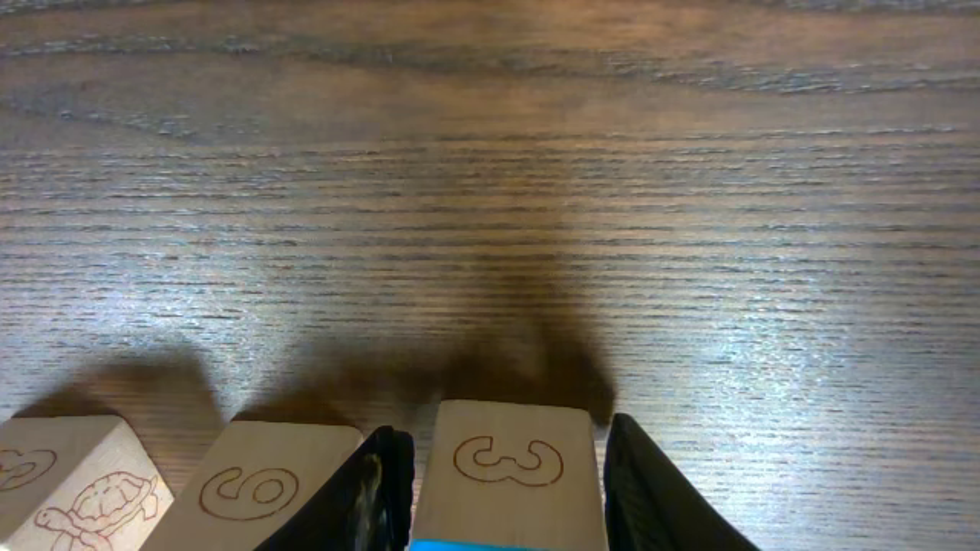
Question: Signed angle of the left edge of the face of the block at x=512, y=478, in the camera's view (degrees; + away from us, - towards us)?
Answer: -3

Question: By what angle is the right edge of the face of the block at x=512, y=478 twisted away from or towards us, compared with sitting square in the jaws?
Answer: 0 degrees.

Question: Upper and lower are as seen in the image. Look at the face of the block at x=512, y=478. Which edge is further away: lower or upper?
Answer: The upper edge.

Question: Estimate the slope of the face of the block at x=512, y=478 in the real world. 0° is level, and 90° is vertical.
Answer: 88 degrees.

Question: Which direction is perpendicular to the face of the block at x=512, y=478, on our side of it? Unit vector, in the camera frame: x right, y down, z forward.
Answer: [0.01, -0.87, -0.50]

